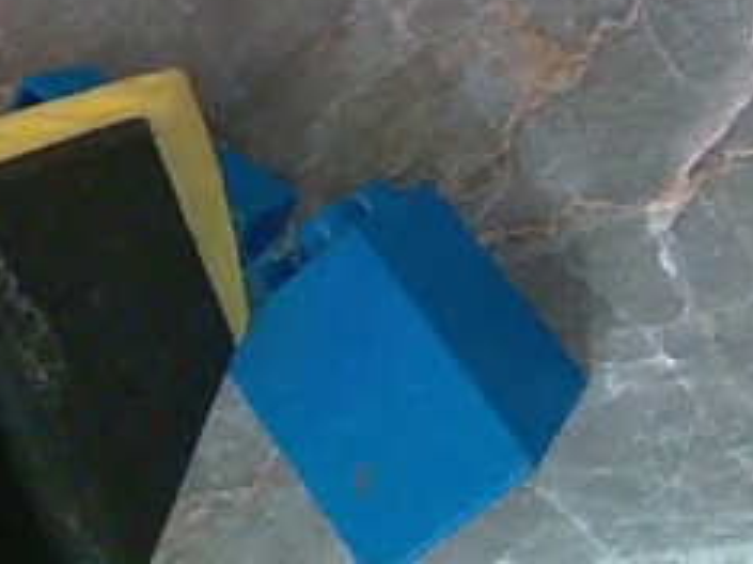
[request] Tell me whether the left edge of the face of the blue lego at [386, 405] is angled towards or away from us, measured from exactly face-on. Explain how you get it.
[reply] Normal (right, down, forward): [-0.34, 0.28, -0.90]
Result: away
